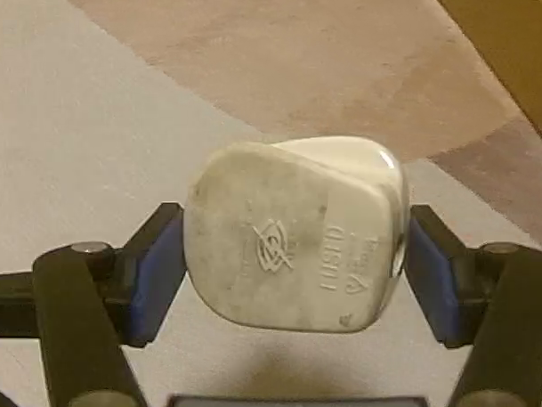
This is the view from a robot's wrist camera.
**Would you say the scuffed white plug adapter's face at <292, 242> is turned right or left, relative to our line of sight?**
left

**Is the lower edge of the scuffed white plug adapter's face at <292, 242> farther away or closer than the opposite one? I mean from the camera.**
farther away

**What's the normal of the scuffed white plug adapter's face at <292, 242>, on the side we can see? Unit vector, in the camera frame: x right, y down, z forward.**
[-0.20, 0.28, -0.94]

